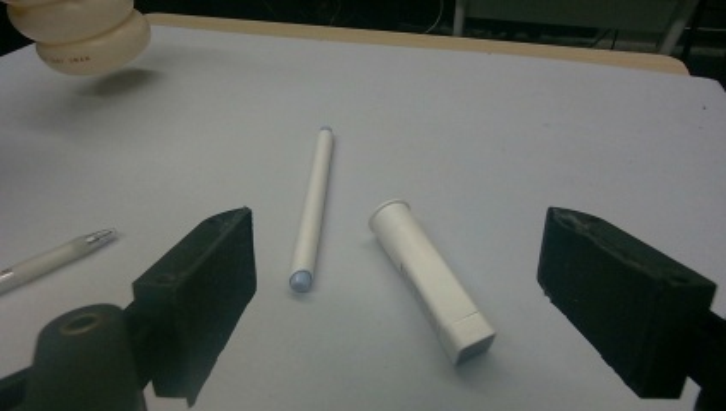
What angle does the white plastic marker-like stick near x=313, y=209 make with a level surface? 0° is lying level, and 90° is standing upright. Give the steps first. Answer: Ends: upper x=327, y=127; lower x=299, y=292
Axis, lower to upper (right, down, forward): x=0.03, y=-0.70, z=0.71
Up: x=-0.07, y=-0.71, z=-0.70
Result: 0°
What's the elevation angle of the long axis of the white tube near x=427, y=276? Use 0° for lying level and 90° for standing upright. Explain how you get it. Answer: Ends: upper x=380, y=205; lower x=479, y=354
Axis, lower to upper (right, down, forward): x=-0.39, y=-0.64, z=0.67
Up: x=-0.07, y=-0.71, z=-0.70
Result: 0°
